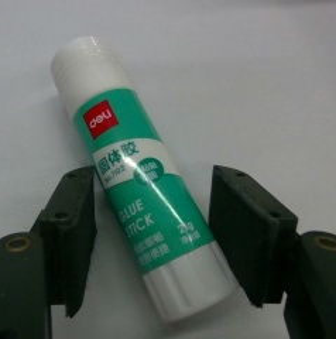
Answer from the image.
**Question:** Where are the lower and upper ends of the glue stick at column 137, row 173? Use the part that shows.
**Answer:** column 205, row 307 and column 70, row 41

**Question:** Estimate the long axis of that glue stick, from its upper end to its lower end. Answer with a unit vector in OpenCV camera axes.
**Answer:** x=0.46, y=0.84, z=-0.28

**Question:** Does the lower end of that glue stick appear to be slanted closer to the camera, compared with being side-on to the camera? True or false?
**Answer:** True

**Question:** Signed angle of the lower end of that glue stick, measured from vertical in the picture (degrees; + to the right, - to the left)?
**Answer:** 27

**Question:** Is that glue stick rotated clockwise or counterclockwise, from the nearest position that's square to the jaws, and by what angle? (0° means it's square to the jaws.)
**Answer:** Counterclockwise by 31 deg

